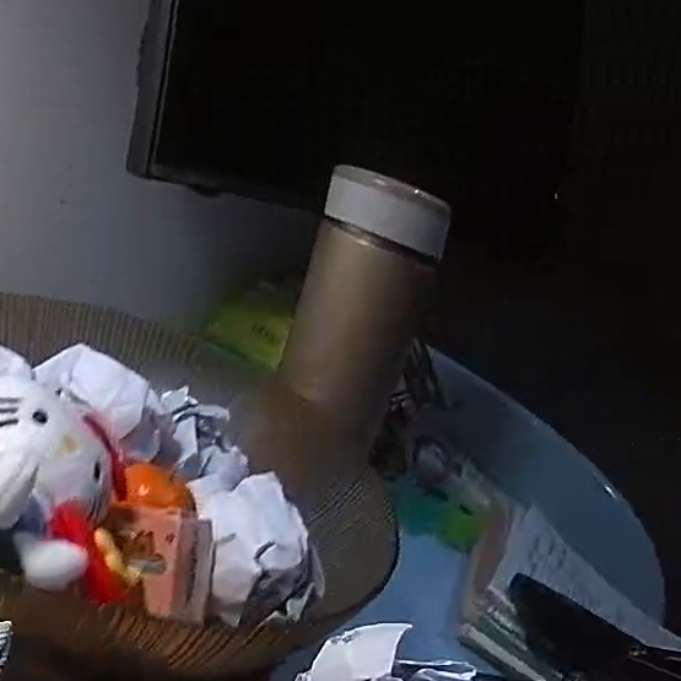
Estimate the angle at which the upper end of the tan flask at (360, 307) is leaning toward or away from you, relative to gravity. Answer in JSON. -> {"direction": "none", "degrees": 0}
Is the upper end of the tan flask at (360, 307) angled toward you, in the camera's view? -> yep
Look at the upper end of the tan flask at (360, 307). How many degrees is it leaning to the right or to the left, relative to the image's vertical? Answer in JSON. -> {"direction": "right", "degrees": 16}
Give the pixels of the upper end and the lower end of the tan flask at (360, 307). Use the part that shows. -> (391, 177) and (319, 435)
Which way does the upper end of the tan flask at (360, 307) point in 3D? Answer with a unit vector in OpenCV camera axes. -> x=0.33, y=-0.92, z=-0.23
